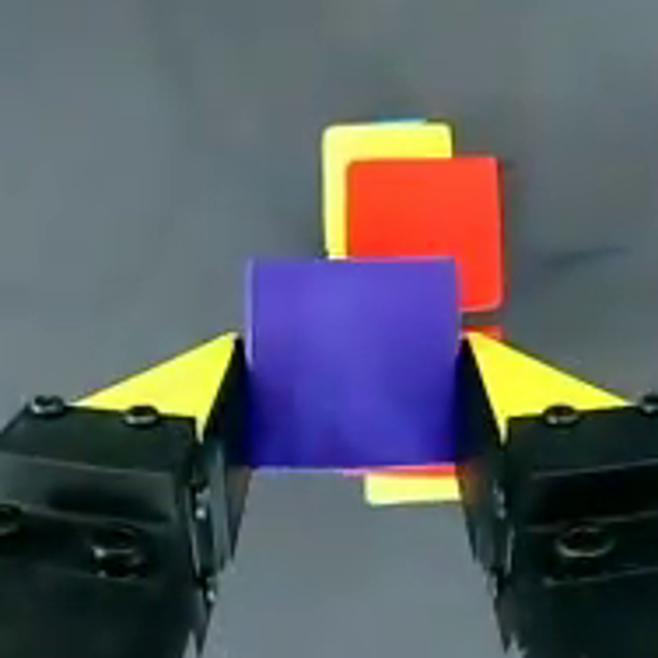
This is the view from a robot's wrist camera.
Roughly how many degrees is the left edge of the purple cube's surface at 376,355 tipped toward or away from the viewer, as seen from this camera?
7° toward
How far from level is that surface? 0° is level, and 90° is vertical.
12°
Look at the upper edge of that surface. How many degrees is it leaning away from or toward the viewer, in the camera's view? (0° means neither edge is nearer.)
4° away
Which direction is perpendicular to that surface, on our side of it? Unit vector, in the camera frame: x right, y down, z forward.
x=0.06, y=-0.11, z=-0.99
